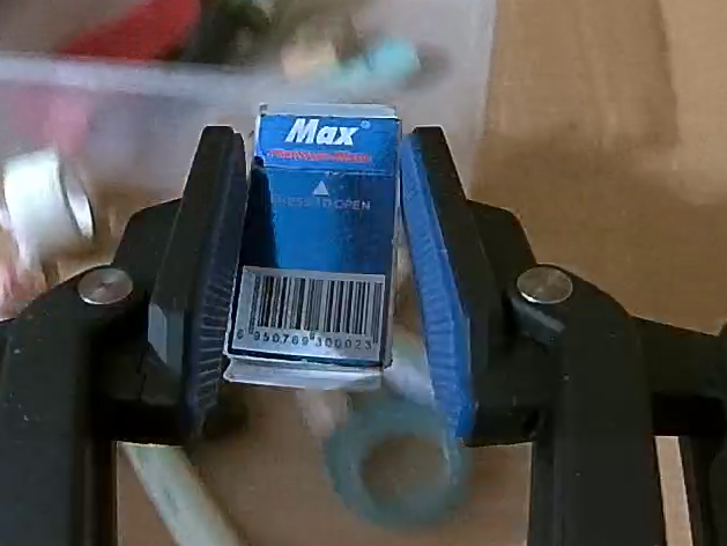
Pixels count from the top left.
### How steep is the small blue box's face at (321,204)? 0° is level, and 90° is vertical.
30°

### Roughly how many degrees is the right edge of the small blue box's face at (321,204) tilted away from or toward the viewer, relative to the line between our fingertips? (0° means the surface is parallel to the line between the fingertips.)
toward the viewer by 4°

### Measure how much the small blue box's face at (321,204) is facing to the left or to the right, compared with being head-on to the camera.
to the left by 3°

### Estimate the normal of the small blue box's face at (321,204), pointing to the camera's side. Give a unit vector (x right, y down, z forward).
(0.01, -0.04, -1.00)

